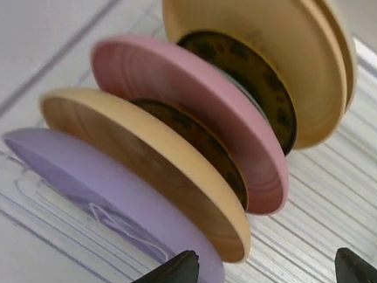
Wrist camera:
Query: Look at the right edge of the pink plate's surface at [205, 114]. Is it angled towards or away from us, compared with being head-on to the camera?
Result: Towards
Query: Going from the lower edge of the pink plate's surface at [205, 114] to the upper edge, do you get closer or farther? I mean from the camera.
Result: Closer
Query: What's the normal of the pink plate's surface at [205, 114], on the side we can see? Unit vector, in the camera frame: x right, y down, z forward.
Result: (-0.61, 0.72, -0.34)
